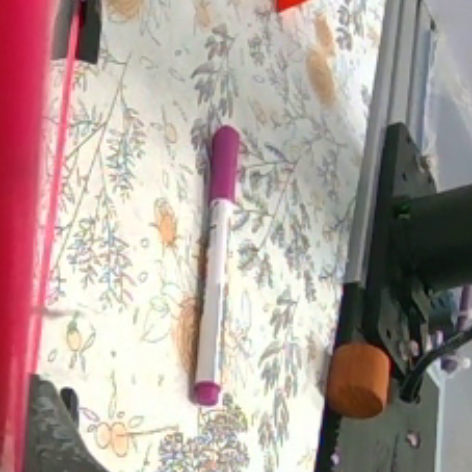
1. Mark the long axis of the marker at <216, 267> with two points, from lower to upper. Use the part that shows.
<204, 404> and <227, 127>
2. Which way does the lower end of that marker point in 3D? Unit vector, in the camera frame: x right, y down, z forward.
x=-0.05, y=0.84, z=-0.54
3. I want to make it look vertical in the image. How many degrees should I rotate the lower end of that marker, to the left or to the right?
Turn it 5° to the right
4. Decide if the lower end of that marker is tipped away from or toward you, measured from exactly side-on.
Toward me
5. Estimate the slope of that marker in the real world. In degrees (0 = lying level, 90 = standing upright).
0°
